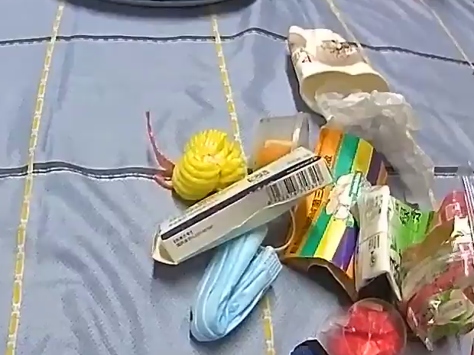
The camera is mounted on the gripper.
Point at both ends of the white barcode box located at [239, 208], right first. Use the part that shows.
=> [323, 158] and [153, 257]
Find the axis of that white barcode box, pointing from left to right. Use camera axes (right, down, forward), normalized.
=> [0.86, -0.50, 0.11]
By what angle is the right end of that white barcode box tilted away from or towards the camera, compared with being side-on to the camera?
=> away from the camera by 5 degrees
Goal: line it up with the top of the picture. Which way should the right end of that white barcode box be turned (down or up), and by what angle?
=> turn it down by 30 degrees
